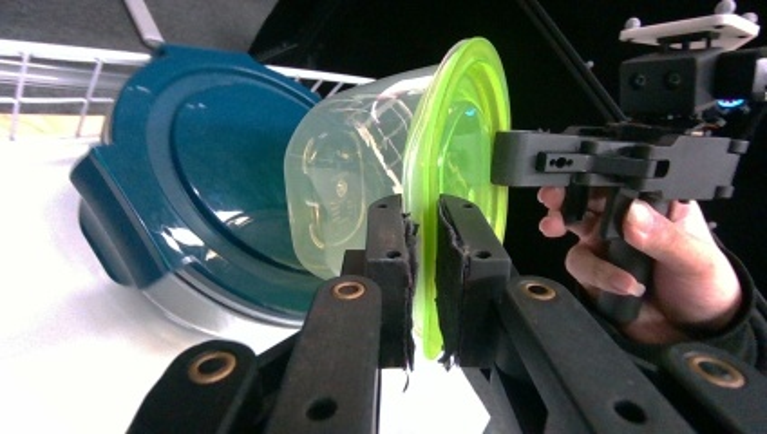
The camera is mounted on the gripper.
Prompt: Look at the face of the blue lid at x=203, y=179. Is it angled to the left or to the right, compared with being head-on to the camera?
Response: right

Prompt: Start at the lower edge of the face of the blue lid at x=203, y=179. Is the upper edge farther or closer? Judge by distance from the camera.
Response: farther

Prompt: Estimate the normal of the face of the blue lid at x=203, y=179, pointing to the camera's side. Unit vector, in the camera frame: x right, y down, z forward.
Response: (0.66, -0.51, -0.55)

